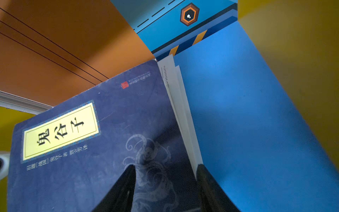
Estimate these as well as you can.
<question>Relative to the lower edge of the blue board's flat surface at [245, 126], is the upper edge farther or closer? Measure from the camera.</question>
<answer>Farther.</answer>
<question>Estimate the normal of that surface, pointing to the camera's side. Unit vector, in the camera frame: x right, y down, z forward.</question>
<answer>[-0.47, -0.34, -0.81]</answer>
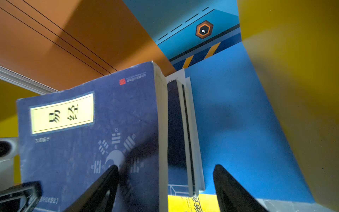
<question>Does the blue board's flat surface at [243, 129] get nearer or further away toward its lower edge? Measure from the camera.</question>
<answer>Nearer.</answer>
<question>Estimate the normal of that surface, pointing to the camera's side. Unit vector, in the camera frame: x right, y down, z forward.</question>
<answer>[-0.54, -0.39, -0.74]</answer>
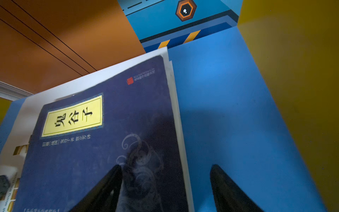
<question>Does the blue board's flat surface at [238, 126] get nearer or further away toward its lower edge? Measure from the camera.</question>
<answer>Nearer.</answer>
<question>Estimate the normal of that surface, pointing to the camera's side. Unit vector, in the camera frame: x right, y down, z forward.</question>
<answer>[-0.28, -0.36, -0.89]</answer>
